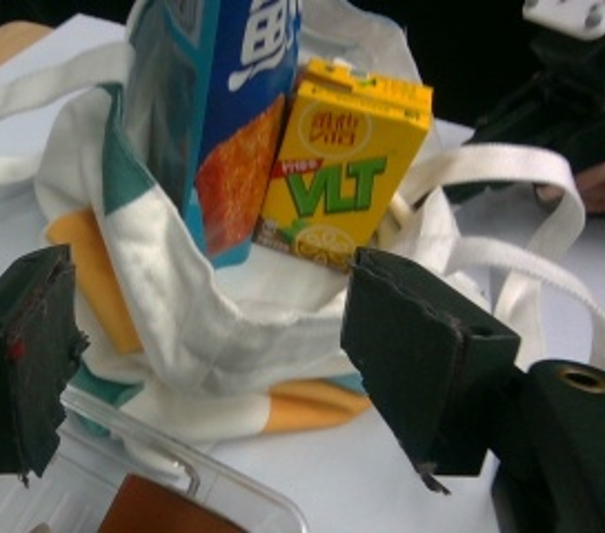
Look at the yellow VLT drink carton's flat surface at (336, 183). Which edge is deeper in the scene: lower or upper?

lower

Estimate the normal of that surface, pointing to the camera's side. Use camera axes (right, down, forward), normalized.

x=-0.18, y=0.68, z=-0.71

